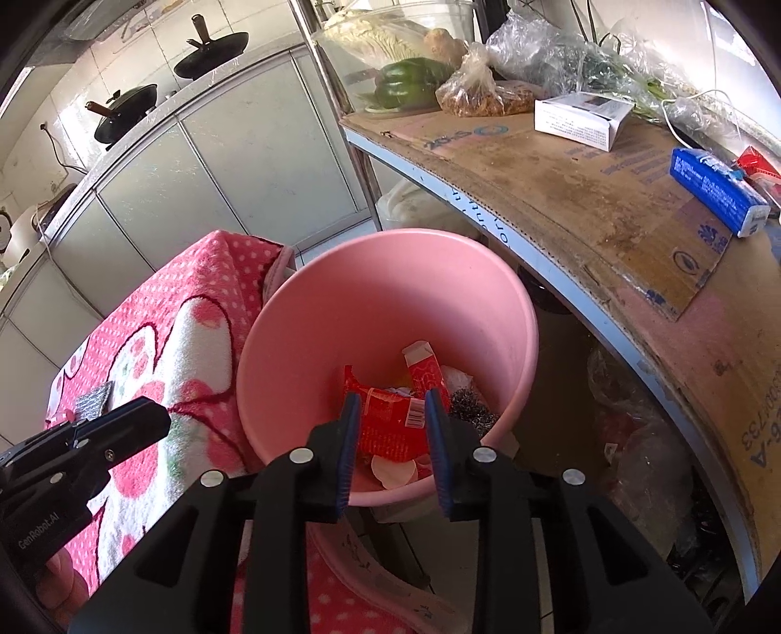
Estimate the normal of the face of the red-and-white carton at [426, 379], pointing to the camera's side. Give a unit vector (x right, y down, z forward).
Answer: (-0.46, -0.35, -0.81)
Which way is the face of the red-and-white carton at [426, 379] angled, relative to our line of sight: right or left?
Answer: Left.
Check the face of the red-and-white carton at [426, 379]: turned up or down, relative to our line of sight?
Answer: Up.
